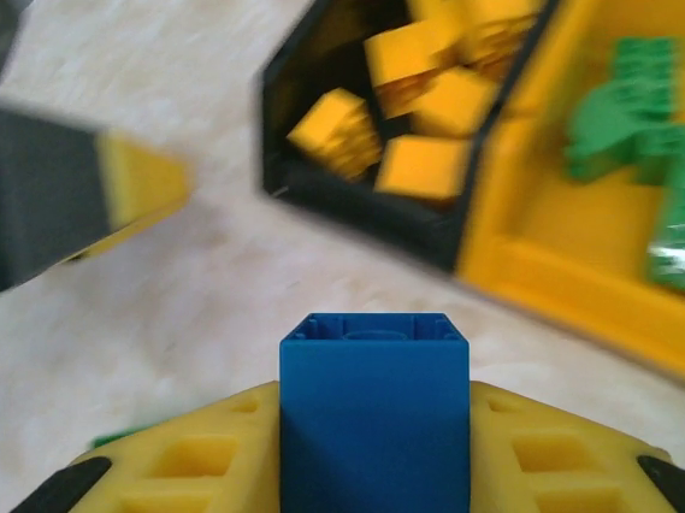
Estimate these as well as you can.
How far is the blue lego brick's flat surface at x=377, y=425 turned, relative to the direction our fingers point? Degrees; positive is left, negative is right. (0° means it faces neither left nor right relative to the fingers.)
4
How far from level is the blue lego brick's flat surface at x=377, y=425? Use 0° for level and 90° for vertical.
26°
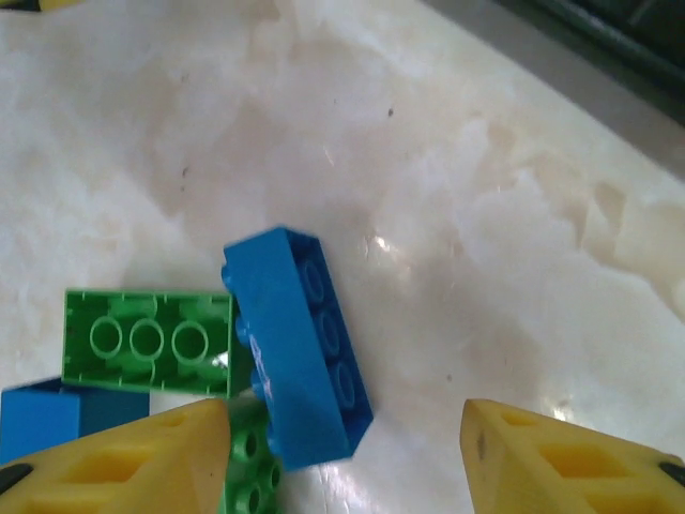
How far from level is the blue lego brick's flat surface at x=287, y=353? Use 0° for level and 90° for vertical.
1°
